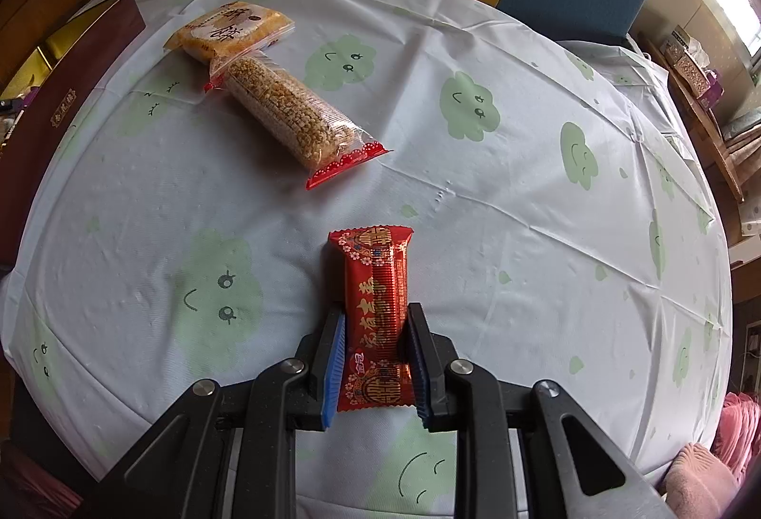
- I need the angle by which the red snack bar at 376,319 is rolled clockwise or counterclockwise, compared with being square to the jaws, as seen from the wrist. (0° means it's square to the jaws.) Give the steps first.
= Ends: upper 375,225; lower 376,411
Axis, lower to upper (right, down, forward): x=-0.01, y=-0.99, z=0.10
Fingers: x=-0.02, y=-0.34, z=0.94
Result: counterclockwise by 1 deg
